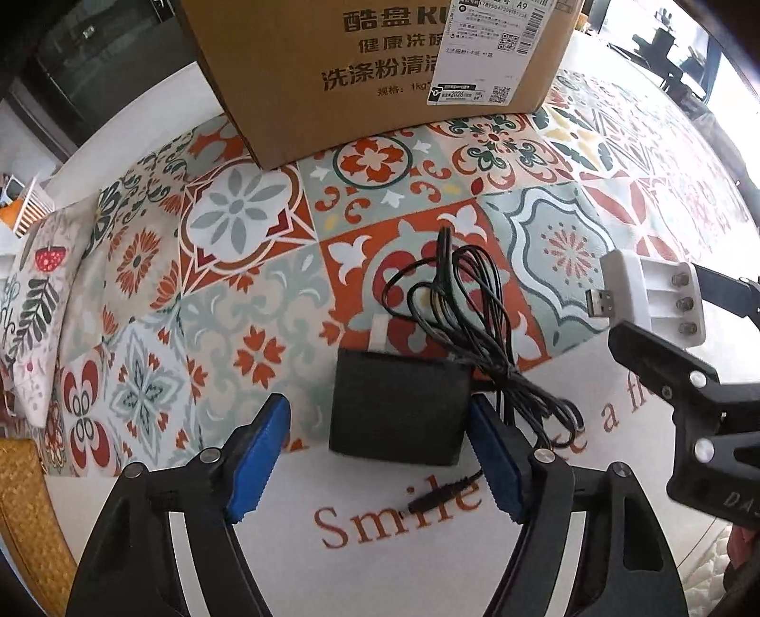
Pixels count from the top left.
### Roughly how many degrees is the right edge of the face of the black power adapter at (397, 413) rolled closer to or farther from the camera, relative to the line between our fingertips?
closer to the camera by 4 deg

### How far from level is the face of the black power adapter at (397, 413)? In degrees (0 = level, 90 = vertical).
4 deg

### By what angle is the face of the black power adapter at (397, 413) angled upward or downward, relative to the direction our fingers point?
upward by 25 deg

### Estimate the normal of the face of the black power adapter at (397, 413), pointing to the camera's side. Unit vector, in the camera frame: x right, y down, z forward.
[-0.04, -0.21, -0.98]

